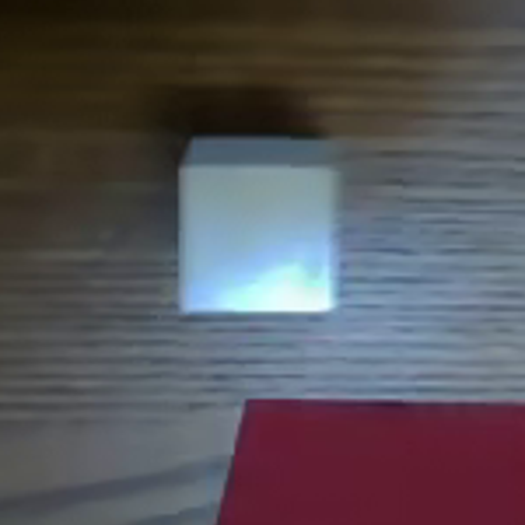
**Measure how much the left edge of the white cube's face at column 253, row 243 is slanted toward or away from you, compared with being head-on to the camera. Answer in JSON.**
{"direction": "away", "degrees": 1}

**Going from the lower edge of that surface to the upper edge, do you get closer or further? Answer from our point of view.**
closer

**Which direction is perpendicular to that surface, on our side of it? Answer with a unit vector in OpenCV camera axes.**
(-0.01, 0.31, -0.95)

